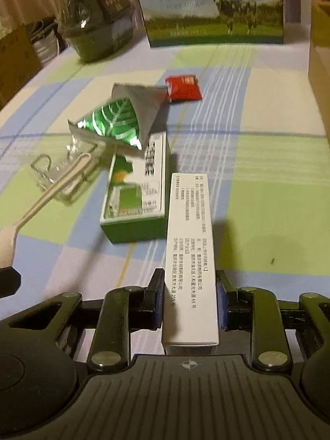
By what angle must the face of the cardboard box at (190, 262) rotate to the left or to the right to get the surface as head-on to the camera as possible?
Turn it 1 degree right.
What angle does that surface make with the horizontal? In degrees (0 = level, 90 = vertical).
11 degrees.
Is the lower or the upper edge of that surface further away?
Upper.
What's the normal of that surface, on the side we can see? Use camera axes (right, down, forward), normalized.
x=-0.07, y=-0.69, z=-0.72
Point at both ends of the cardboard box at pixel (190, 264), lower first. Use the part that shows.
(191, 354) and (189, 173)
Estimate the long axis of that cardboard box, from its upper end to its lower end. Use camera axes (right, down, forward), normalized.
x=-0.06, y=0.73, z=-0.68
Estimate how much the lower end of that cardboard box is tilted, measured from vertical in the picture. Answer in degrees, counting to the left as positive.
0
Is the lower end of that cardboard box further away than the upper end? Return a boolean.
False
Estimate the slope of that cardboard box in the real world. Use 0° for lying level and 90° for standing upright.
8 degrees.
